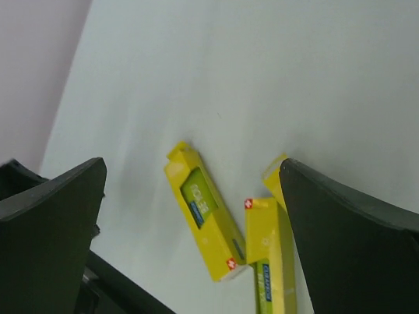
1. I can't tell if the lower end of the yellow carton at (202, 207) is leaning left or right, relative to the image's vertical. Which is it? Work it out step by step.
Ends: lower (235, 275); upper (173, 145)
Result: Right.
